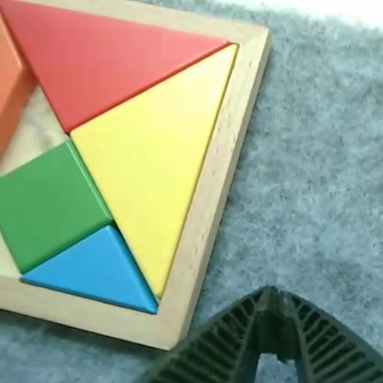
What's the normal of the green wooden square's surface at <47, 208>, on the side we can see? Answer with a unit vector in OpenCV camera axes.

[-0.26, -0.28, -0.92]

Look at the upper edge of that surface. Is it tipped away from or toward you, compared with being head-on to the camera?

away from me

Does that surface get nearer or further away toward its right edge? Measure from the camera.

nearer

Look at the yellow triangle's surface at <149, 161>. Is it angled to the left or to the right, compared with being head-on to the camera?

to the left

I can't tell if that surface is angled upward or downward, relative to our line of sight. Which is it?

upward

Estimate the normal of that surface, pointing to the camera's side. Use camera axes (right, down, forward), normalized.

[-0.24, -0.27, -0.93]

